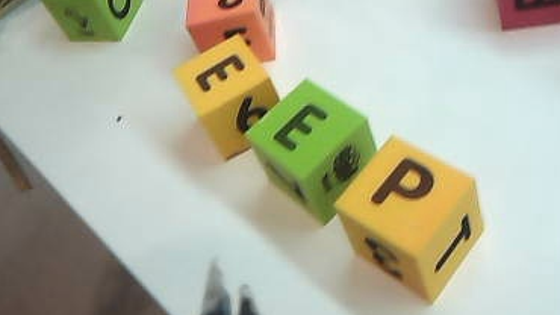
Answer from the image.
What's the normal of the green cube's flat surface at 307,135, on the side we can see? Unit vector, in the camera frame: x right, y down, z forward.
[-0.27, -0.56, -0.78]
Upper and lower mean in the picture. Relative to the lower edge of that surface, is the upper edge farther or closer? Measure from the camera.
farther
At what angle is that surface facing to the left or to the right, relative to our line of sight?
17 degrees left
